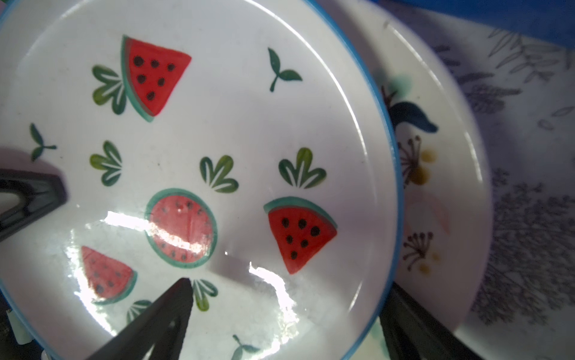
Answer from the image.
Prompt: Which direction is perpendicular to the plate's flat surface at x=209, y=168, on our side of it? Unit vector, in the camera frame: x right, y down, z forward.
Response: (-0.12, 0.17, -0.98)

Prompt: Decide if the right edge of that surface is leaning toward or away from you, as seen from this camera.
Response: toward

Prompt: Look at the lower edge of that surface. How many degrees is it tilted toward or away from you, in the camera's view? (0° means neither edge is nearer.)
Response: away by 8°

